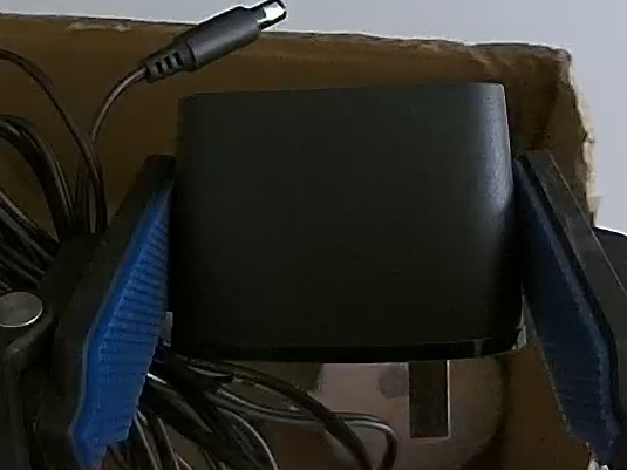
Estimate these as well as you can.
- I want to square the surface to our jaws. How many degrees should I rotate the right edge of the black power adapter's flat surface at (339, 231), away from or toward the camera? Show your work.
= Normal (right, down, forward): (-0.10, 0.03, -0.99)
Line between the fingertips: (1.00, 0.01, -0.04)
Result: Turn it away from the camera by 3 deg.
